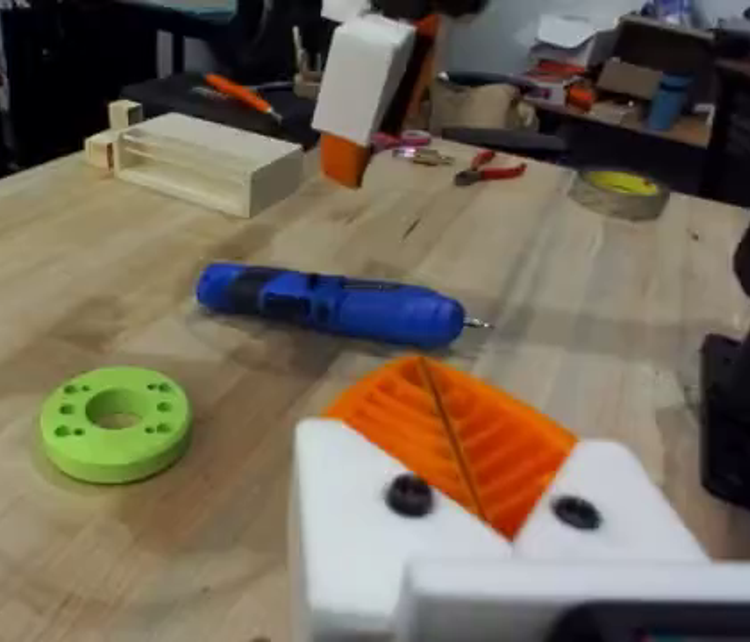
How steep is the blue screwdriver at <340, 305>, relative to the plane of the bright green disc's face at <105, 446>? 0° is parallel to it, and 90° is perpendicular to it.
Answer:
2 degrees
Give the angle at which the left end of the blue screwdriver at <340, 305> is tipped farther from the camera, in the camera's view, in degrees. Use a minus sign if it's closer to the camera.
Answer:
5
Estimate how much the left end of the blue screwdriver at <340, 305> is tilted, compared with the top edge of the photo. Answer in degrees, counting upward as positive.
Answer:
9
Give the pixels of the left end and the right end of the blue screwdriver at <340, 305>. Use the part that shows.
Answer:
<197, 281> and <490, 329>
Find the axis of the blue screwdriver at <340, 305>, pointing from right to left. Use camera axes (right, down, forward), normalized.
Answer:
x=-0.99, y=-0.17, z=0.03
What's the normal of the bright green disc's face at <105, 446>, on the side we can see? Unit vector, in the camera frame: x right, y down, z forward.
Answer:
x=0.17, y=-0.83, z=-0.53
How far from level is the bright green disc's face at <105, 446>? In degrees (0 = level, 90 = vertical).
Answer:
1 degree
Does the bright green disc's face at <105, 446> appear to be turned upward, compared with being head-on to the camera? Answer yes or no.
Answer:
Yes
